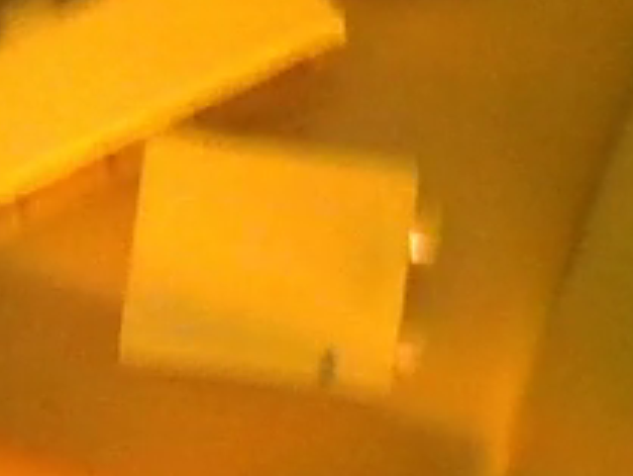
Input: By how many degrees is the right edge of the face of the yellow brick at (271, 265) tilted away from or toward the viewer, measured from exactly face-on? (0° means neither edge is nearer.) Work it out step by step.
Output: Normal (right, down, forward): (0.04, -0.08, -1.00)
Result: 0 deg.
